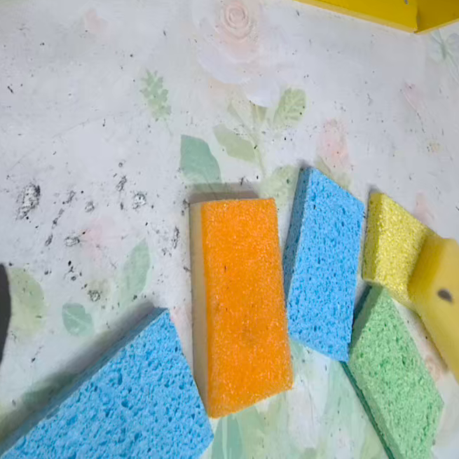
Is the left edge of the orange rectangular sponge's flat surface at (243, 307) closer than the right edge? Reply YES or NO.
YES
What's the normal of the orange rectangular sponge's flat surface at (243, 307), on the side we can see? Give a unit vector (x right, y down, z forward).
(0.63, -0.02, -0.77)
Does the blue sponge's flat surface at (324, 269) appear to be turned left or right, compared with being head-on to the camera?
Right.
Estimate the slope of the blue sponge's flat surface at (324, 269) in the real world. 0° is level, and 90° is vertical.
1°.
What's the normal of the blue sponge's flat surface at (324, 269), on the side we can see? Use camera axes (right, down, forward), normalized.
(0.63, -0.01, -0.78)
